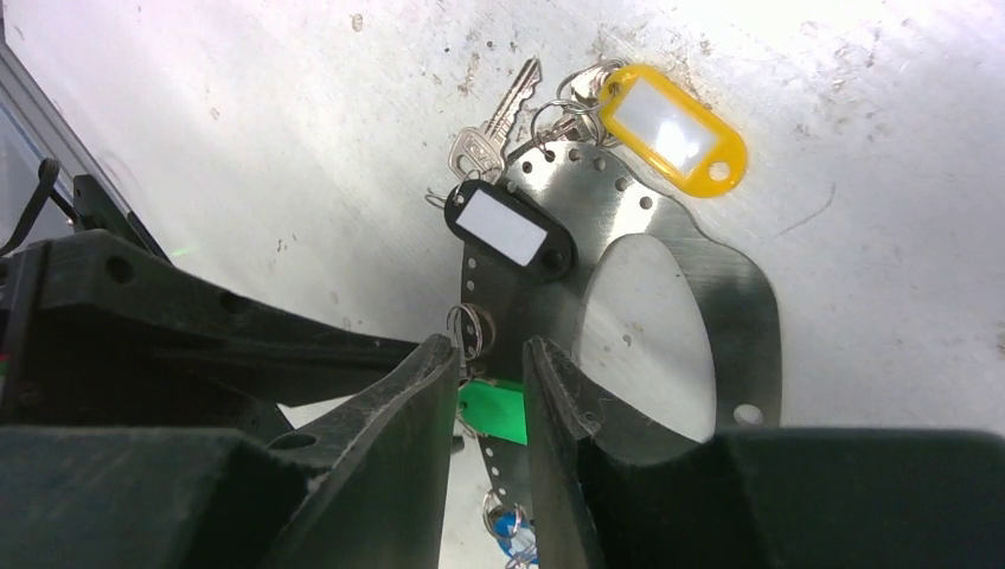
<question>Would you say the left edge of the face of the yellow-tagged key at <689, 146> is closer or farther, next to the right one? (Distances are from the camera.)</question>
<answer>farther</answer>
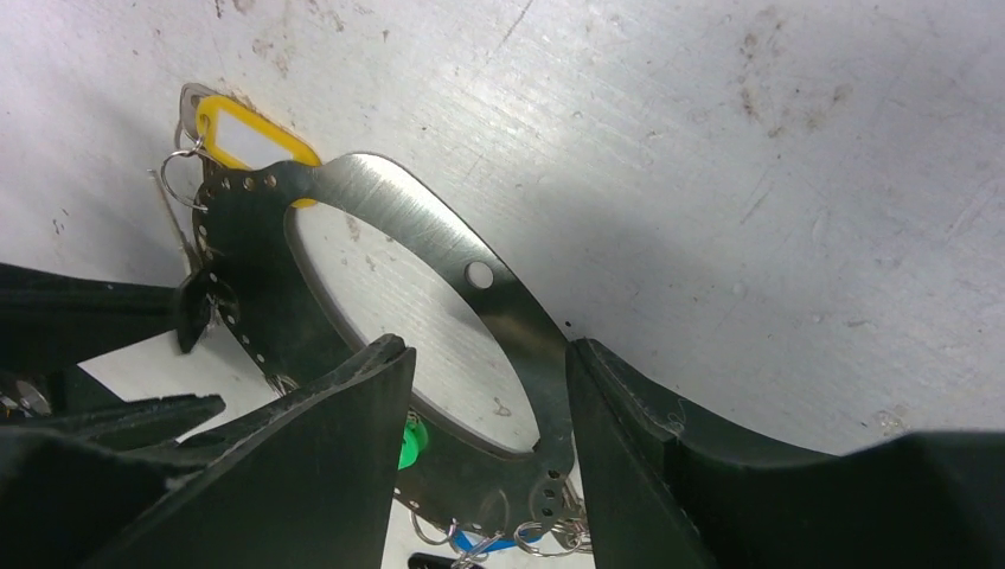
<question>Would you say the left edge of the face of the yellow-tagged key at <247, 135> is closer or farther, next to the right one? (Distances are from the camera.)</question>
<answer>farther</answer>
